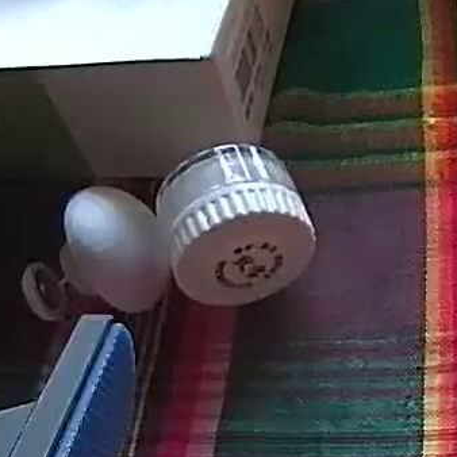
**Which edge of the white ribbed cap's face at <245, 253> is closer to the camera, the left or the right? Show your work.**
Normal (right, down, forward): (0.22, 0.71, -0.67)
Result: left

